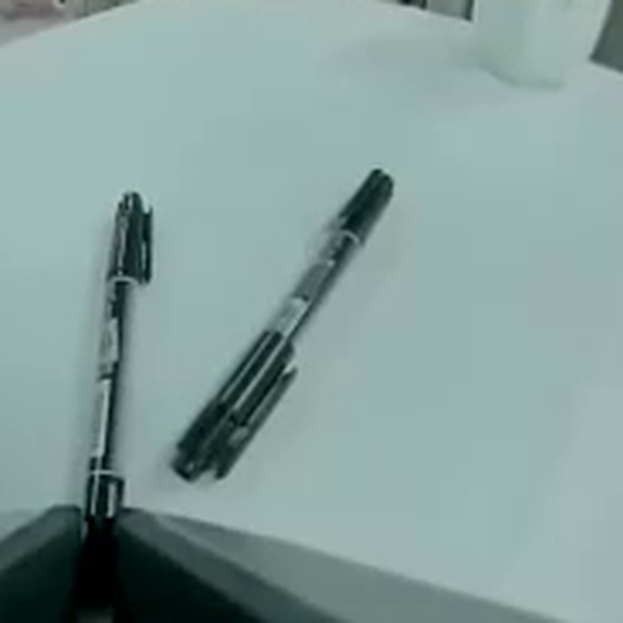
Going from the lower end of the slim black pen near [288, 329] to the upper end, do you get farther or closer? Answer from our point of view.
Farther.

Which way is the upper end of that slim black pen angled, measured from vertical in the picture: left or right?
Right.

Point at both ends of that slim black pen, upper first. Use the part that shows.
[381, 170] and [187, 479]

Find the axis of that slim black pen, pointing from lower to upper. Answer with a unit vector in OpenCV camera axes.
[0.37, -0.63, 0.68]

